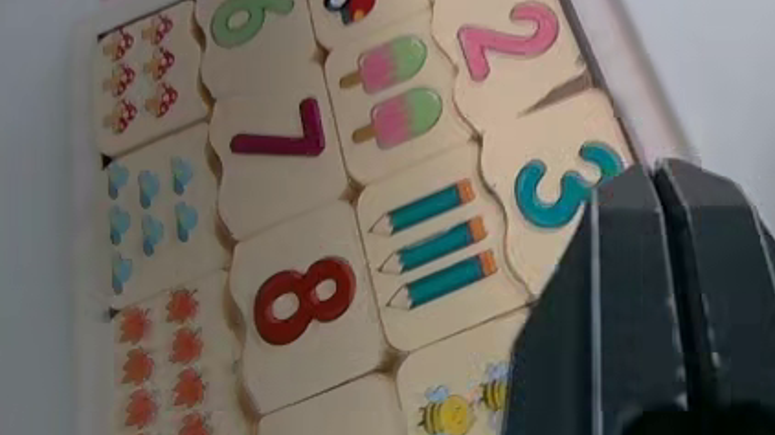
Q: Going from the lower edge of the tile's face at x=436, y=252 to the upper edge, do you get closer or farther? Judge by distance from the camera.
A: Farther
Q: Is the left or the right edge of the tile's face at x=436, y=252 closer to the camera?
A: Right
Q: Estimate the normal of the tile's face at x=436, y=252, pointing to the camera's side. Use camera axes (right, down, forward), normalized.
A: x=-0.41, y=-0.32, z=-0.85
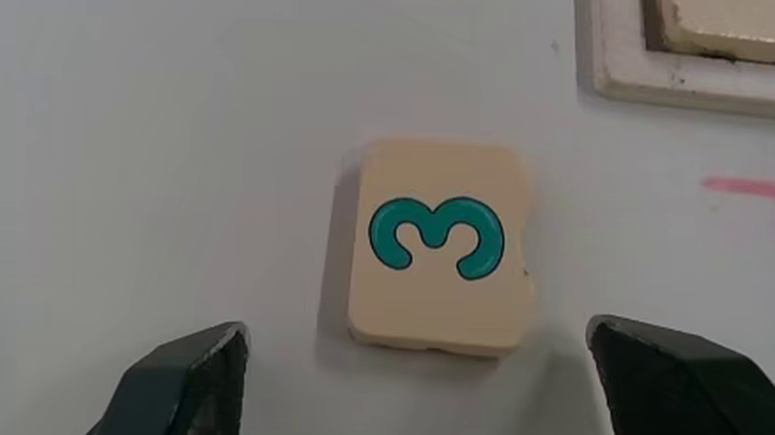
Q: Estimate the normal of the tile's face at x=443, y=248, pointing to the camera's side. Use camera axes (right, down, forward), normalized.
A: x=0.06, y=-0.44, z=-0.90
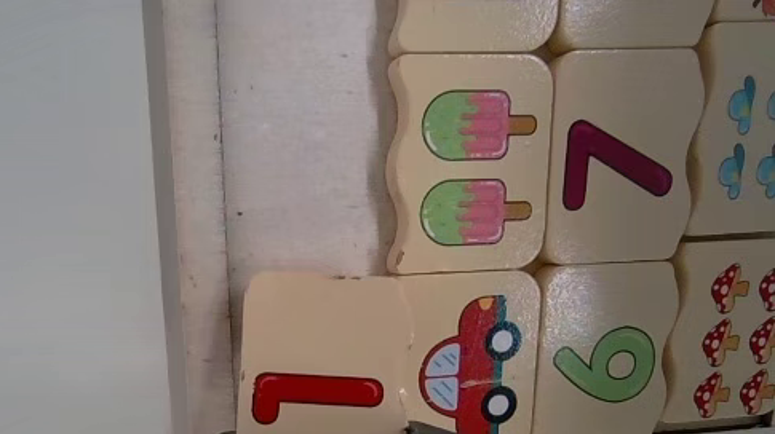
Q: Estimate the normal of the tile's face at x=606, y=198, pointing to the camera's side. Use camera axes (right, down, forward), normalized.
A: x=0.33, y=0.03, z=-0.95
